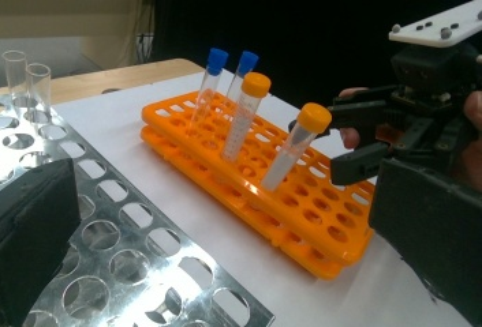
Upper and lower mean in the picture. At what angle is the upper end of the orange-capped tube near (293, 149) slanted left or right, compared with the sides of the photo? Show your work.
Ends: upper (322, 106); lower (265, 188)
Result: right by 35°

